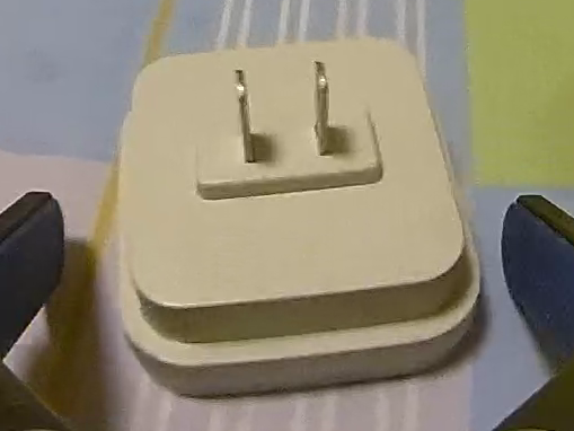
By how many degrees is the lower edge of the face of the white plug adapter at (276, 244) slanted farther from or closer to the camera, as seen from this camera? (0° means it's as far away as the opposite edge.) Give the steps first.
Normal (right, down, forward): (-0.03, -0.53, -0.85)
Result: closer by 30 deg
